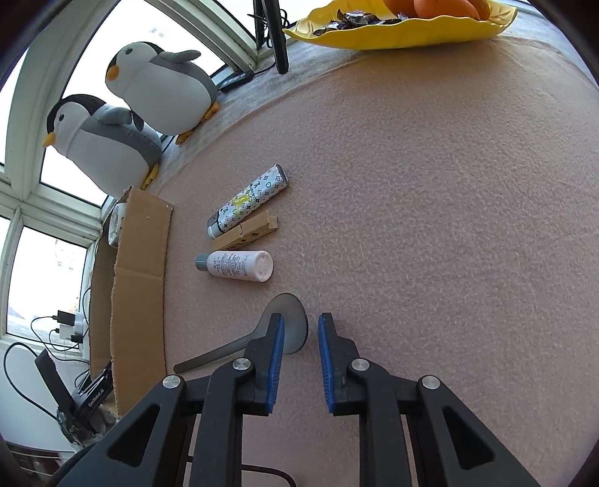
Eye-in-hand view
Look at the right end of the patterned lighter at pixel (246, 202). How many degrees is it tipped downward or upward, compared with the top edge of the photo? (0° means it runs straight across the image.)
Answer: Upward by 40°.
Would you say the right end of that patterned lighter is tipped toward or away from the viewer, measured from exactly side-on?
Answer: Toward the viewer.
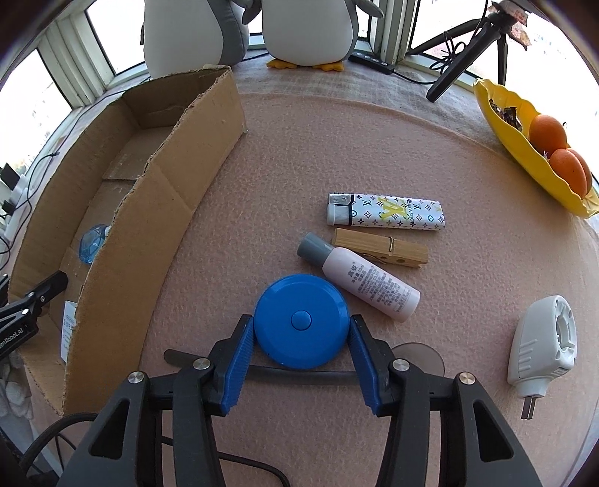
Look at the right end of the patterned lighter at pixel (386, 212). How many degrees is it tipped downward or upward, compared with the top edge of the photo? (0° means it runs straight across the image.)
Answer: Downward by 4°.
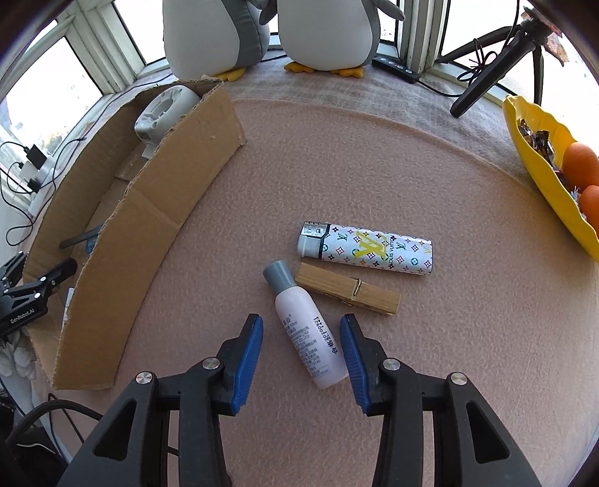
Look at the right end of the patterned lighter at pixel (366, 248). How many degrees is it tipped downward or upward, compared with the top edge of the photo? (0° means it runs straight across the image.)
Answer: Downward by 10°.
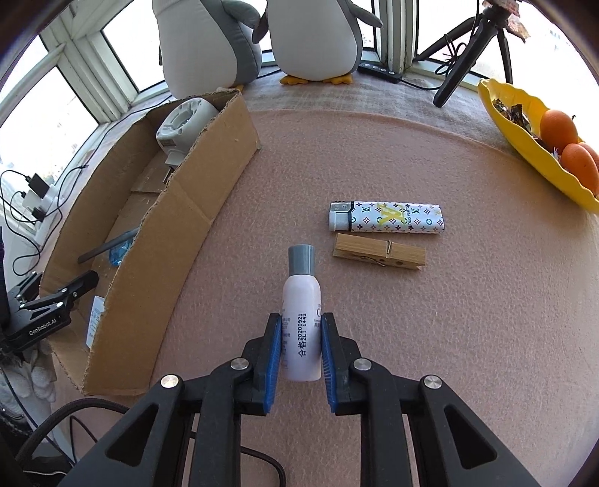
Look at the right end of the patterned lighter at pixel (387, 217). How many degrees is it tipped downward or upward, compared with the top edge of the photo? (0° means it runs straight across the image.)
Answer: Downward by 2°.
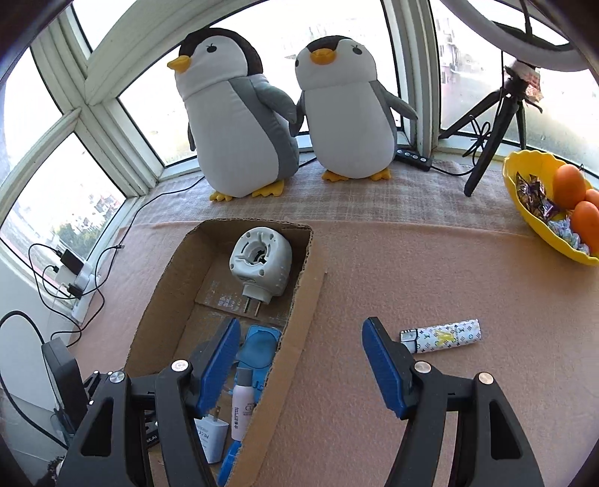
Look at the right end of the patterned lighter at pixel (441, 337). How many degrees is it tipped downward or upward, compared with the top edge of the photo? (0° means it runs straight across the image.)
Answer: Upward by 9°.
